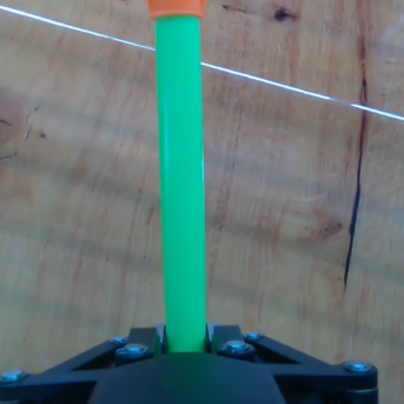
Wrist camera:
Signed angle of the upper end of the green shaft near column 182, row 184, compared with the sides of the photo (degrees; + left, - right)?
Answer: 2
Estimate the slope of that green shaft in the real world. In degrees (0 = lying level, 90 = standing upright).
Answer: 23°.
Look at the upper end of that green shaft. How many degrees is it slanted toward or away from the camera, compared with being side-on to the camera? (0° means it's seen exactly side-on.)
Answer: Toward the camera by 6°.
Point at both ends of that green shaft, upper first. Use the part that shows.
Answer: column 176, row 16 and column 188, row 352
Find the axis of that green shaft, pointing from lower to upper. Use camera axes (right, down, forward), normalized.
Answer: [-0.03, -0.99, -0.12]
